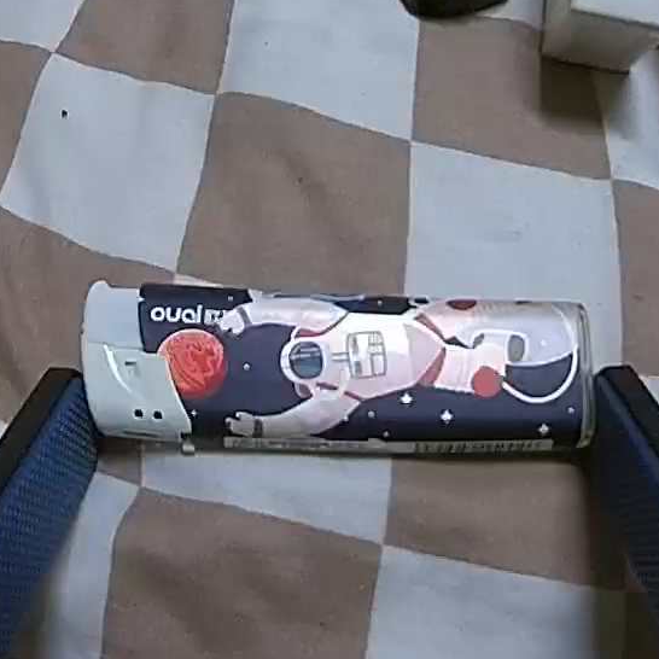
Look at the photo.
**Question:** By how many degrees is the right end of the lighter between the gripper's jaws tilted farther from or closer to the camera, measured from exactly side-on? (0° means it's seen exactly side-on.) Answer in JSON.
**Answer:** {"direction": "farther", "degrees": 1}

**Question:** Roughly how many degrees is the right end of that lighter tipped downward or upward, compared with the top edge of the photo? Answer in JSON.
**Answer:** {"direction": "down", "degrees": 4}

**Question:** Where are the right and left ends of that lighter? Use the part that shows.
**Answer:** (595, 388) and (80, 351)

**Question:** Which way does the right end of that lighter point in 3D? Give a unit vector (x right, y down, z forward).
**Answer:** [1.00, 0.07, 0.00]

